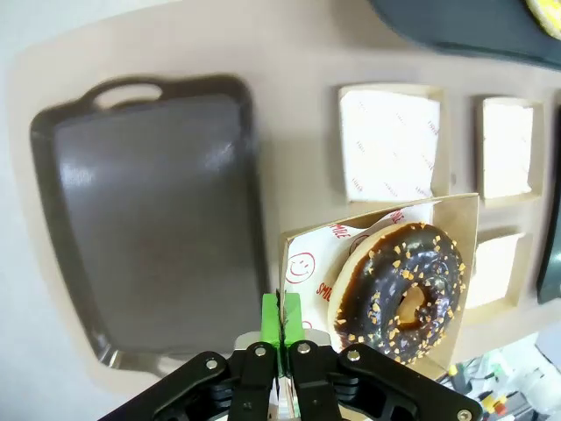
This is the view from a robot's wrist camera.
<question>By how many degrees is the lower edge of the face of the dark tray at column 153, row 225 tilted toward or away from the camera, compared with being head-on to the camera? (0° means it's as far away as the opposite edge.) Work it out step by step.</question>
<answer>Normal (right, down, forward): x=0.06, y=0.28, z=-0.96
Result: away by 20°</answer>
